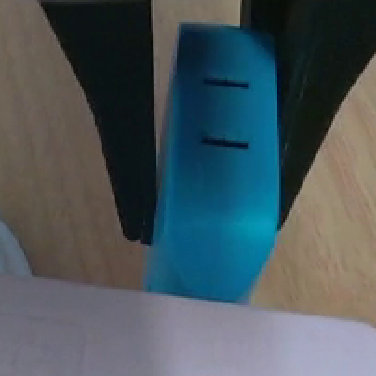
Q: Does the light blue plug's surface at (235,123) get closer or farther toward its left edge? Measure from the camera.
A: Closer
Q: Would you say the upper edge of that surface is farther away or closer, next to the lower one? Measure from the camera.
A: Farther away
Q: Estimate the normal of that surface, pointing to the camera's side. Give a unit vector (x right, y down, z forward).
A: [0.12, -0.61, -0.78]
